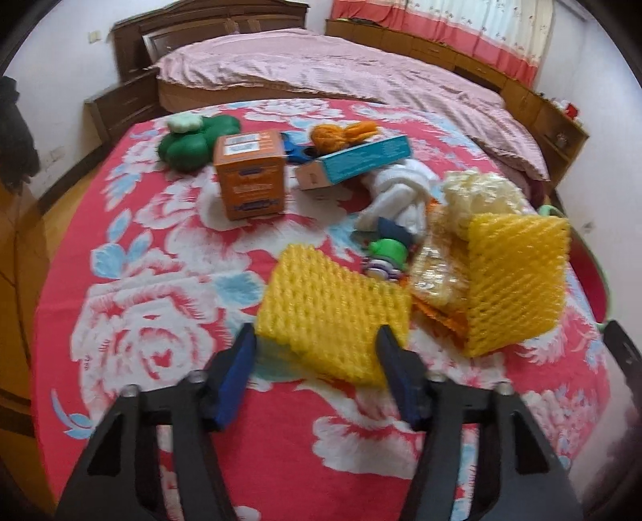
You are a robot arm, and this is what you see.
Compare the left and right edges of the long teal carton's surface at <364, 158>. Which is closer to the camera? Left
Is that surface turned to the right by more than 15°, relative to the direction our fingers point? Yes
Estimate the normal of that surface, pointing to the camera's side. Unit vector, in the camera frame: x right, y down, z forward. [0.45, 0.16, -0.88]
